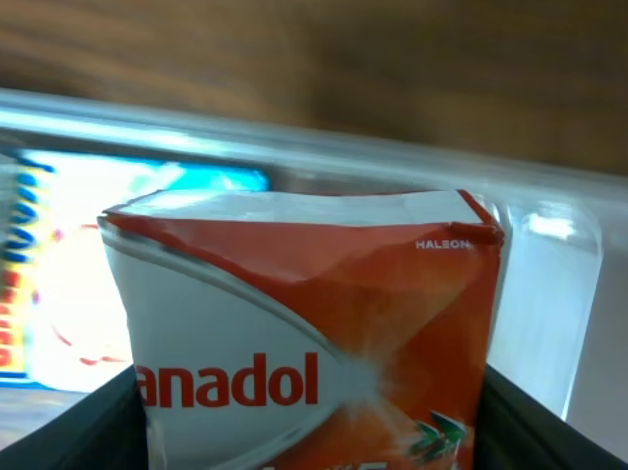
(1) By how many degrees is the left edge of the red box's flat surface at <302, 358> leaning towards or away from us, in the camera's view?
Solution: Towards us by 2 degrees.
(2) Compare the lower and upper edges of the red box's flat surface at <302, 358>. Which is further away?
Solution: The lower edge.
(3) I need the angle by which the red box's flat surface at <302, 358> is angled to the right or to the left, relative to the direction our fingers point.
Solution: To the right by 4 degrees.
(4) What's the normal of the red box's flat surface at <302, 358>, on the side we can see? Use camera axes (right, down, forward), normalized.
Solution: x=0.06, y=0.13, z=-0.99
